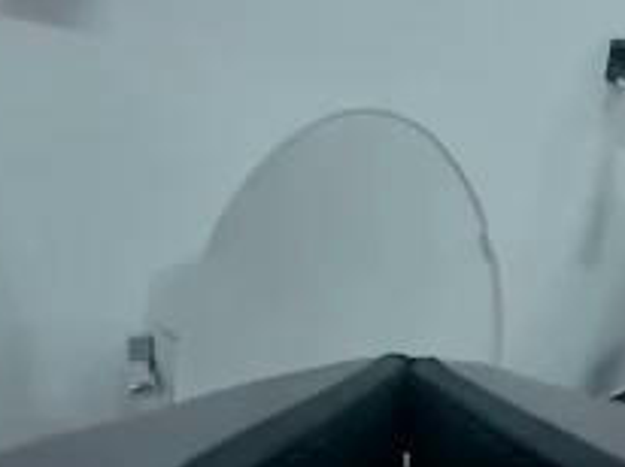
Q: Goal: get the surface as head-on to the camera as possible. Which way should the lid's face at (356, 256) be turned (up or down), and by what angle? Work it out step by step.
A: Normal (right, down, forward): [0.37, 0.10, -0.92]
Result: Turn it up by 9 degrees.
